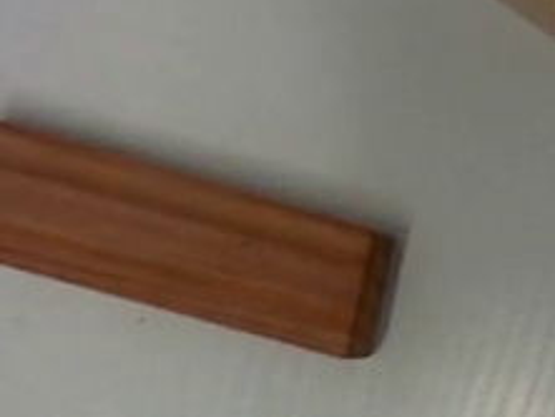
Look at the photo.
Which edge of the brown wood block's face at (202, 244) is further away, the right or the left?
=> left
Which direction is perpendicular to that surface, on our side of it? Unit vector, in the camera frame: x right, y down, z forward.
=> [-0.39, -0.10, -0.92]
